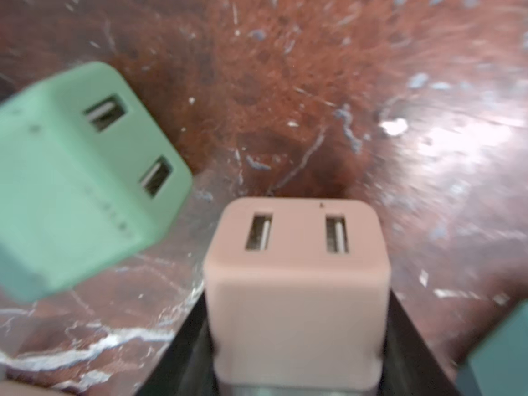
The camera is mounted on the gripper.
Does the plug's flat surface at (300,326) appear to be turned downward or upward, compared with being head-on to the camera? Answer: down
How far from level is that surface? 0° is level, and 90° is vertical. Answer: 8°
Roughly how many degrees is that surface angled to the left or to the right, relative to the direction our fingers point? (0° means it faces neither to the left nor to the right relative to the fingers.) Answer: 2° left
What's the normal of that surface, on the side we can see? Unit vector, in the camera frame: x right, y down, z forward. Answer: (-0.14, 0.49, -0.86)
